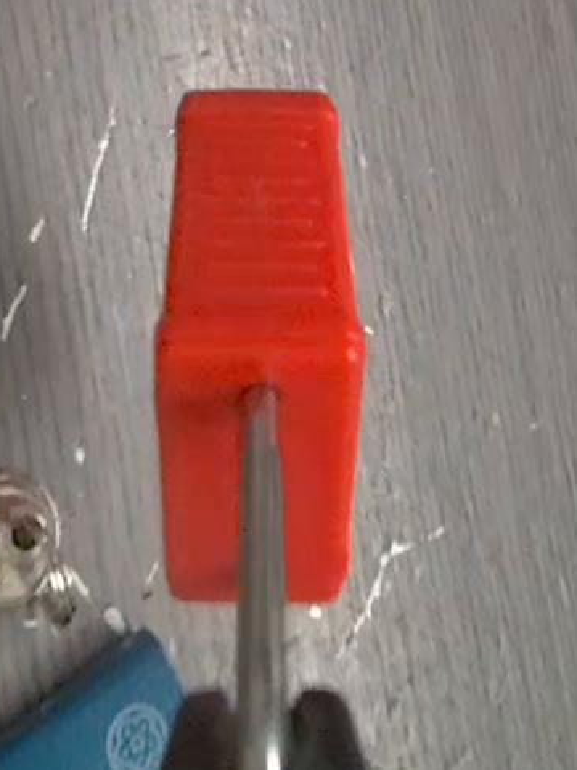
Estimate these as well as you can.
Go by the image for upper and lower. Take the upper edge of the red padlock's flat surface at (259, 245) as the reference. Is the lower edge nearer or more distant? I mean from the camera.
nearer

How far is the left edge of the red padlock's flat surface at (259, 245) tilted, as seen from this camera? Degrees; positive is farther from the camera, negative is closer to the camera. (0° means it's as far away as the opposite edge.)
-2

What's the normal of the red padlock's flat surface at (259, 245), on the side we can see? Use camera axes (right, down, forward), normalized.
(0.03, -0.72, -0.69)

